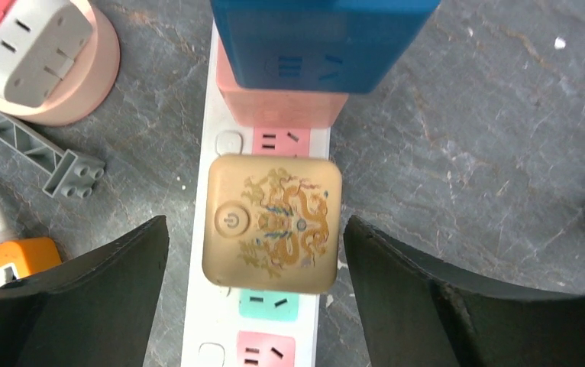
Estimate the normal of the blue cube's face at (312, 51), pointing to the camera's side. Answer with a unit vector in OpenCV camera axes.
x=-0.04, y=0.99, z=-0.15
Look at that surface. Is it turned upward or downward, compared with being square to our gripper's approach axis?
downward
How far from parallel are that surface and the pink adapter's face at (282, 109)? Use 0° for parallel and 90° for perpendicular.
2°
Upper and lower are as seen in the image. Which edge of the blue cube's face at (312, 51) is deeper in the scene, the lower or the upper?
the lower edge
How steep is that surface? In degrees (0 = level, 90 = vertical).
87°
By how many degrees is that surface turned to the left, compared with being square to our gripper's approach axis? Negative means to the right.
4
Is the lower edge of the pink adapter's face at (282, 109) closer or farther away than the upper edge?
farther away
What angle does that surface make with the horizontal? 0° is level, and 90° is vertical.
89°
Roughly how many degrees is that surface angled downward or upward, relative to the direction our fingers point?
34° downward
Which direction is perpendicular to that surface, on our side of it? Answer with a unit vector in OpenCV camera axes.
x=-0.04, y=0.99, z=-0.10
